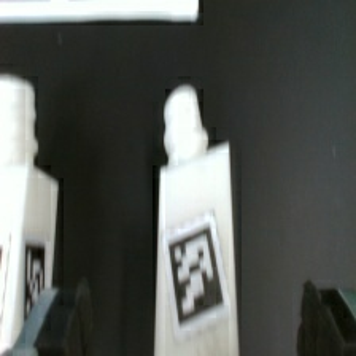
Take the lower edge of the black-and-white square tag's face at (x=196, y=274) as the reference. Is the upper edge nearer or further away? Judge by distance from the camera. Further away
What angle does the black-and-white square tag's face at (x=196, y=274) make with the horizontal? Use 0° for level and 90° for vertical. 2°
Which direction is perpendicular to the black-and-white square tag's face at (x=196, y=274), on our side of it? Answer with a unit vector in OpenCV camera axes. [0.01, -0.43, -0.90]
